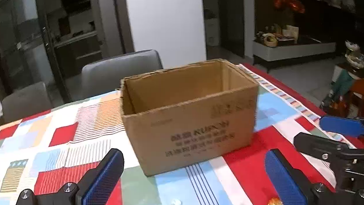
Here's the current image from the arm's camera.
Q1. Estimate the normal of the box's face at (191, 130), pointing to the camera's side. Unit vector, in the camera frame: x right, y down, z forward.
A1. x=0.25, y=0.51, z=-0.82

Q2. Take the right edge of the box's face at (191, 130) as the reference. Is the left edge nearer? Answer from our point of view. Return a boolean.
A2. True

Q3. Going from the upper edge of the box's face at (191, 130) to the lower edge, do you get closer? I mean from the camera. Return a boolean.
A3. False

